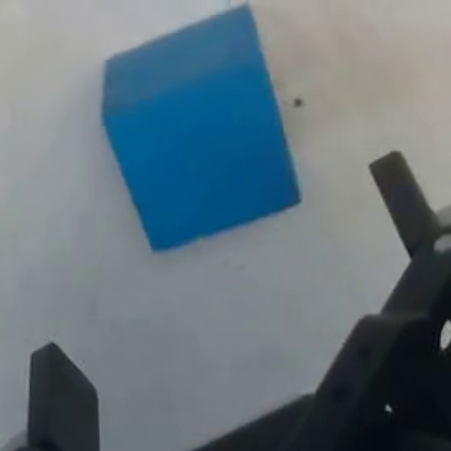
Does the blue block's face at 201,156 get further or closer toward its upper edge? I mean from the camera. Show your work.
Normal (right, down, forward): x=0.04, y=0.48, z=-0.88
Result: closer
